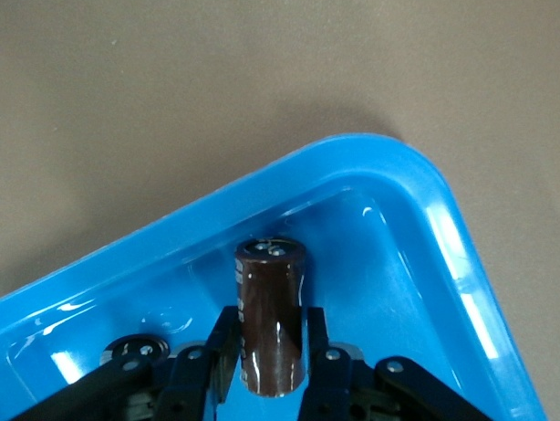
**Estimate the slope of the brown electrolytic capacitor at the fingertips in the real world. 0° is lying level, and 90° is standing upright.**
3 degrees

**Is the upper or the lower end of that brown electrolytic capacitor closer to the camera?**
Upper

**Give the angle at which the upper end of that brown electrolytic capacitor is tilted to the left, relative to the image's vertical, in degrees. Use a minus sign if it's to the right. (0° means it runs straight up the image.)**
1

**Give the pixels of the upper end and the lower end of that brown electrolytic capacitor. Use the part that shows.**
column 267, row 238 and column 271, row 398

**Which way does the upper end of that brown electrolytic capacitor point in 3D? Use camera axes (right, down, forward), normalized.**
[-0.02, -0.99, -0.17]

